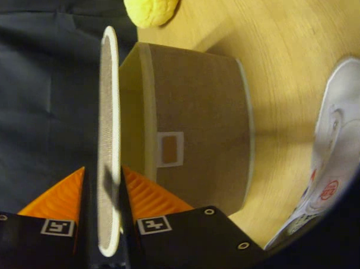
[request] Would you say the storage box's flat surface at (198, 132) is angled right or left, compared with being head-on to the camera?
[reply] right
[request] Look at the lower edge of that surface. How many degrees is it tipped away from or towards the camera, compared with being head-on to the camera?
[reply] towards the camera by 4 degrees
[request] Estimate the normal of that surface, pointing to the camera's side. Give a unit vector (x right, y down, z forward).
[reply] (0.58, -0.03, -0.81)
